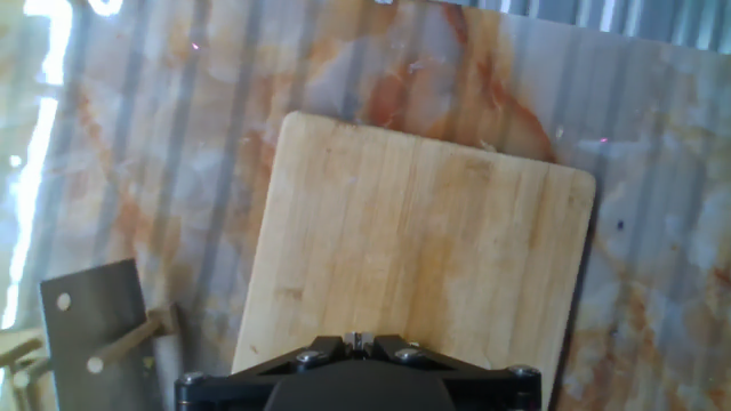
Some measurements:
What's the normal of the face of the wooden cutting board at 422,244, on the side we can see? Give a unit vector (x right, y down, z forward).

x=0.05, y=0.05, z=-1.00

